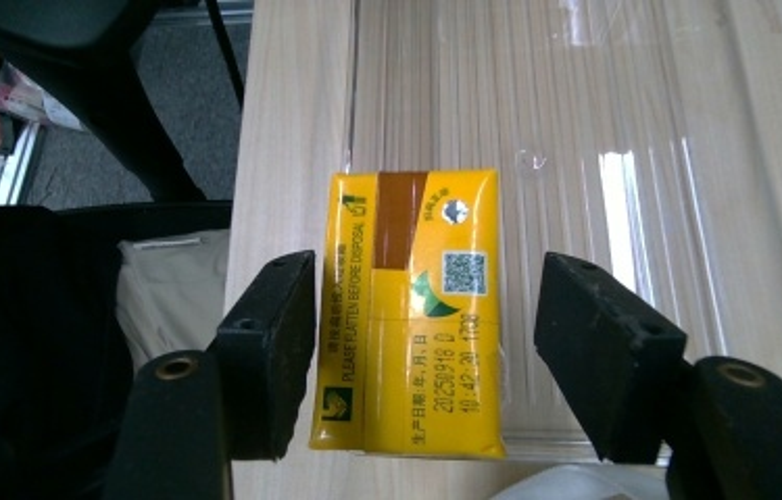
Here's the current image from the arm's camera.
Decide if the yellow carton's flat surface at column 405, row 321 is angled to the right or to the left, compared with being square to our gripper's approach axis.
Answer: left
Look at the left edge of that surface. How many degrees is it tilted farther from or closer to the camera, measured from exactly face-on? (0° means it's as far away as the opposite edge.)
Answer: 5° farther
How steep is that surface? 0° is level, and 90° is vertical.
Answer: 2°
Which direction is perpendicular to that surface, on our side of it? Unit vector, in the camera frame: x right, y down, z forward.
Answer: [-0.11, -0.29, -0.95]
